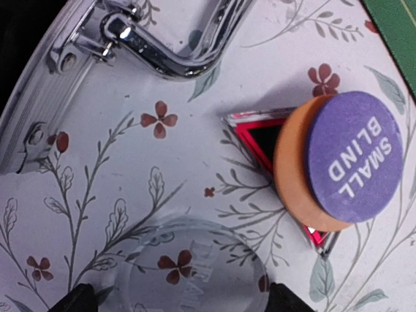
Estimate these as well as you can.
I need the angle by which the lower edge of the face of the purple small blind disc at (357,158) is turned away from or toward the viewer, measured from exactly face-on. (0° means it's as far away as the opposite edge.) Away from the viewer by 3°
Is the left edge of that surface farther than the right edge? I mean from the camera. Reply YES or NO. NO
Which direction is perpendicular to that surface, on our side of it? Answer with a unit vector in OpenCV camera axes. x=0.10, y=0.03, z=-0.99
